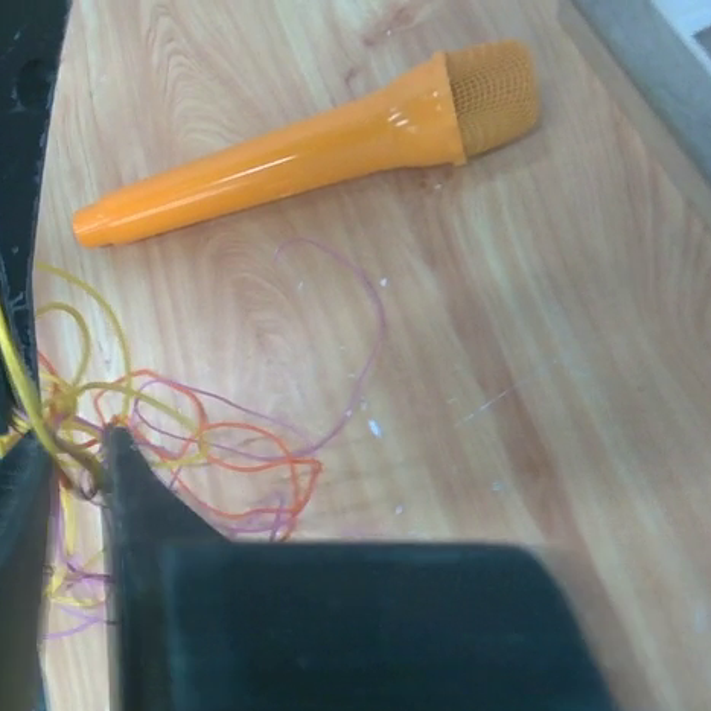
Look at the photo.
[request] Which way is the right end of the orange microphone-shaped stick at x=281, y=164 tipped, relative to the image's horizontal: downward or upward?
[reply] up
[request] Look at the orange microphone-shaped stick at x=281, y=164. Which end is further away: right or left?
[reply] left
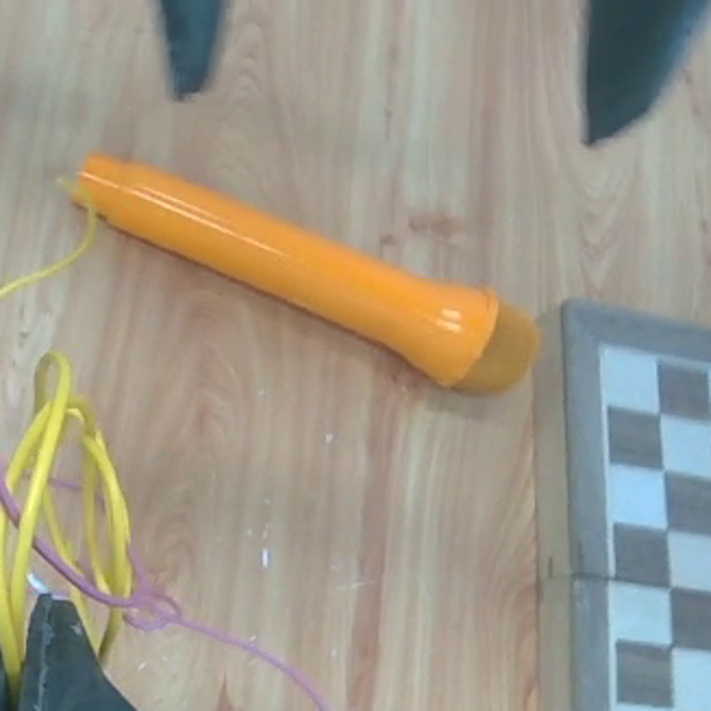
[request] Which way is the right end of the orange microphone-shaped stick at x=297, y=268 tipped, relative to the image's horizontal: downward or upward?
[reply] down
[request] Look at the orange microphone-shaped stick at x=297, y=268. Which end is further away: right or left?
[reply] right
